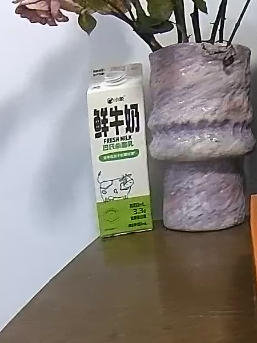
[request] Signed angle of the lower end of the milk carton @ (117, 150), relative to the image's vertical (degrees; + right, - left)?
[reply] 3
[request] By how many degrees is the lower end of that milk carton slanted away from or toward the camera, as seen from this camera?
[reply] 1° away from the camera
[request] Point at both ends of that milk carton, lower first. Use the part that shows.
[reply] (123, 235) and (115, 65)
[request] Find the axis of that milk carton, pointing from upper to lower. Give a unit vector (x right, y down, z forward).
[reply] x=0.09, y=0.99, z=0.06
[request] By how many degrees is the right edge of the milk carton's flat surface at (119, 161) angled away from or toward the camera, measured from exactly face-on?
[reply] 4° toward the camera
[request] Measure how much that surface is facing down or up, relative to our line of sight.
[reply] 3° down
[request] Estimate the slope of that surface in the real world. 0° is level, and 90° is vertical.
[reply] 89°
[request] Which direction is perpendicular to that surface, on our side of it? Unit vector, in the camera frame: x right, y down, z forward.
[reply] x=-0.06, y=0.08, z=-1.00
